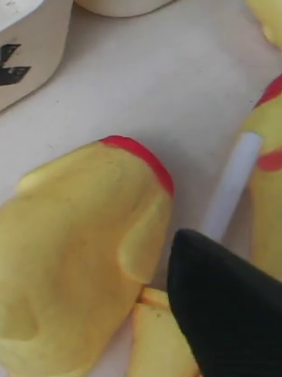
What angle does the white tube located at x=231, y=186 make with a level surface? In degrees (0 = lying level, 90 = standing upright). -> 18 degrees.
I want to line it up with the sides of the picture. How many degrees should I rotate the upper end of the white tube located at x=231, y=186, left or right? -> Turn it 23 degrees left.
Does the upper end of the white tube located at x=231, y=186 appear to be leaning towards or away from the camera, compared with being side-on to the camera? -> Away.
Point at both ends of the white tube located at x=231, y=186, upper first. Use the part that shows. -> x=254, y=133 and x=209, y=238
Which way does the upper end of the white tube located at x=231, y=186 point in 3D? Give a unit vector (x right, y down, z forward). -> (0.40, -0.91, 0.10)
